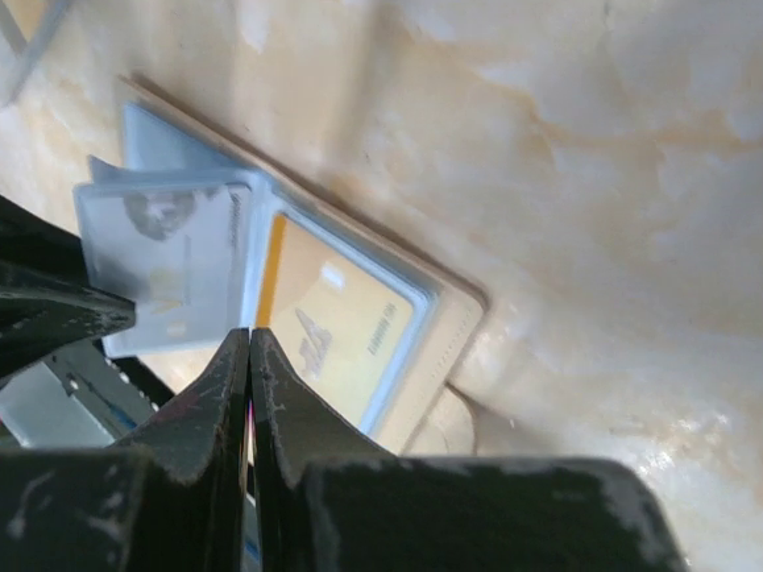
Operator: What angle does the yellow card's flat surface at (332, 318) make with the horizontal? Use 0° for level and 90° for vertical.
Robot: 1°
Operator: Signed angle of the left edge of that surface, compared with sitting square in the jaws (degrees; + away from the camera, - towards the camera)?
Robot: 41
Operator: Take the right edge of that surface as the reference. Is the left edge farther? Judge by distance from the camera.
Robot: Yes
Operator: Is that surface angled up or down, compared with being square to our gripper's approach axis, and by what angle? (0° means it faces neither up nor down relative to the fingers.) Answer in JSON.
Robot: {"direction": "up", "degrees": 9}
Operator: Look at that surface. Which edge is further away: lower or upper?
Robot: The lower edge
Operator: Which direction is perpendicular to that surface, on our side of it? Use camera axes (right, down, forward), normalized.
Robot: x=-0.53, y=0.51, z=-0.67
